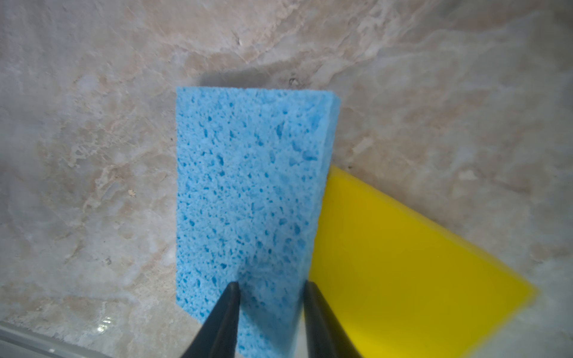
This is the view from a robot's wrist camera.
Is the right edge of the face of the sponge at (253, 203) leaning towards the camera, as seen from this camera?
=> Yes.
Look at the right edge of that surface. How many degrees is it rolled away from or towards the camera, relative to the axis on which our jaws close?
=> 29° towards.
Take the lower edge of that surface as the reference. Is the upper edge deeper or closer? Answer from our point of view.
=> Closer.
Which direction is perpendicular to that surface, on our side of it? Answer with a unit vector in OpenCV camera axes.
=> (-0.42, 0.15, -0.90)
